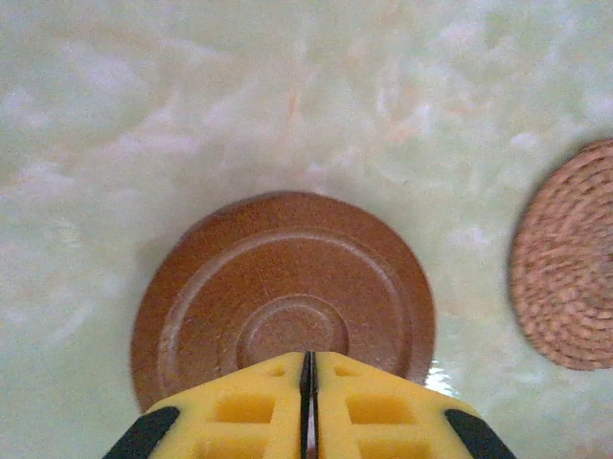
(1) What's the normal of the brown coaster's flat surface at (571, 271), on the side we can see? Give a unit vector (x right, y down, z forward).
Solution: (0.24, 0.16, -0.96)
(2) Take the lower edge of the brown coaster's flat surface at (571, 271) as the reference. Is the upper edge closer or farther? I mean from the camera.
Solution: closer
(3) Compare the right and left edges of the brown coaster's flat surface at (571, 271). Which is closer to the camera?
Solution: left
